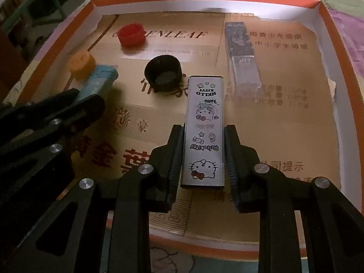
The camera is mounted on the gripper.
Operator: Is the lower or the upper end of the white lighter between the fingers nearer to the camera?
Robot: The lower end.
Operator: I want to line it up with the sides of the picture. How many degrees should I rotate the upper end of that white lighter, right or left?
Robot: Turn it 4 degrees left.
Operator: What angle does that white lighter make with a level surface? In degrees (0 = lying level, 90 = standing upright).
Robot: 4 degrees.
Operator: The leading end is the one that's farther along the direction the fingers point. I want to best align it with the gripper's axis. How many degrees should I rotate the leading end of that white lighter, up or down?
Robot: Turn it 41 degrees down.
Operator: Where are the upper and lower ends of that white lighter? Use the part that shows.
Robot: x=207, y=76 and x=200, y=188
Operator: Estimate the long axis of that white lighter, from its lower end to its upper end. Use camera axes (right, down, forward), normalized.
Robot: [0.11, -0.95, 0.28]
